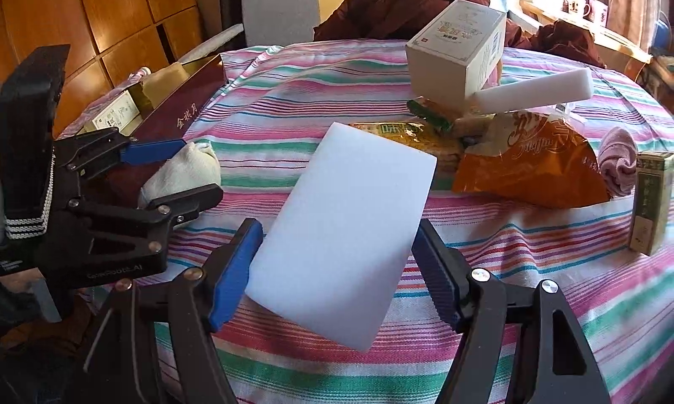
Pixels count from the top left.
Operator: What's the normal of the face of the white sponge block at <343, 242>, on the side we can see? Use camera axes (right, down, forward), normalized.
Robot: x=-0.03, y=-0.37, z=-0.93
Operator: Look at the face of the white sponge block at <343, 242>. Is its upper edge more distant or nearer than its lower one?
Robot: more distant
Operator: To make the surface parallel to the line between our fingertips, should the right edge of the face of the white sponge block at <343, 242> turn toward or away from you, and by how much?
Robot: turn it 2 degrees away from me
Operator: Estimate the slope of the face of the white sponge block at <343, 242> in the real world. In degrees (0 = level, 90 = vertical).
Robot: 18 degrees
